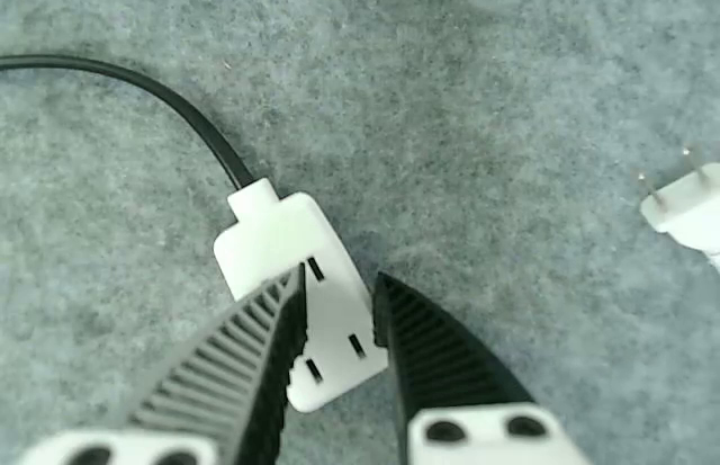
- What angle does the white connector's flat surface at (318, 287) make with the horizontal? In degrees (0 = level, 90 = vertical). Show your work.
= Normal (right, down, forward): x=0.03, y=-0.03, z=-1.00
Up: x=0.16, y=0.10, z=-0.98
Result: 11°.
